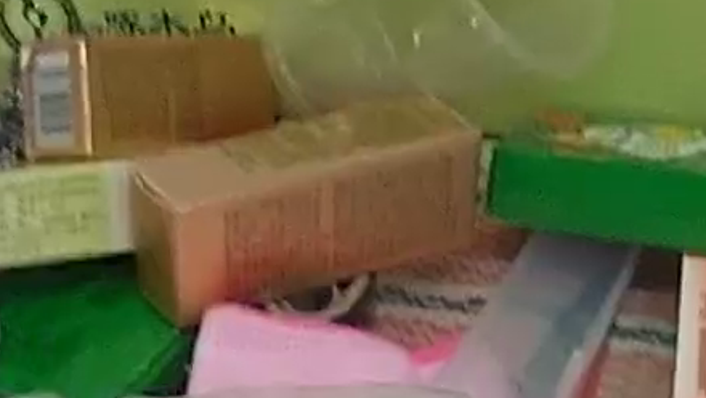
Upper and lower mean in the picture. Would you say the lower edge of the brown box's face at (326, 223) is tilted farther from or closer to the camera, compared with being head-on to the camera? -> Farther.
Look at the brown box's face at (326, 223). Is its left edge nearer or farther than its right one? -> Nearer.
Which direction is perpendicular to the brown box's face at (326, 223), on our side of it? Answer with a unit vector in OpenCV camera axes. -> [0.52, 0.34, -0.78]
